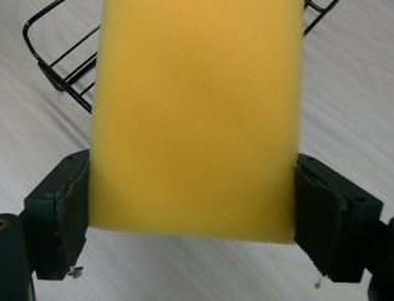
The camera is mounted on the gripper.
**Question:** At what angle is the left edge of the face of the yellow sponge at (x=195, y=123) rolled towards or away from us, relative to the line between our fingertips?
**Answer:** 4° away from us.

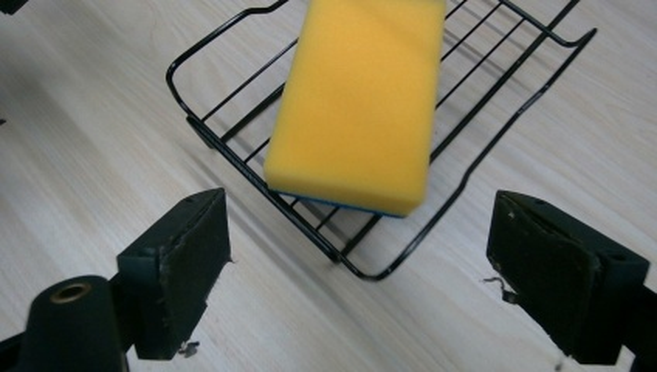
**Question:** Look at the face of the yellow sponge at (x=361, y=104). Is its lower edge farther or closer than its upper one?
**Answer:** Closer.

